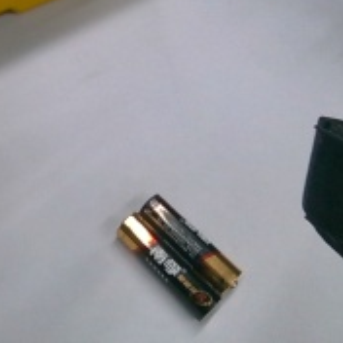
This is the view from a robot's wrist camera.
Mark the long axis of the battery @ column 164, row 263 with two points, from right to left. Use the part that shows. column 211, row 309 and column 122, row 222
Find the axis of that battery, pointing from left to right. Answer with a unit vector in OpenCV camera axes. [0.74, 0.64, -0.23]
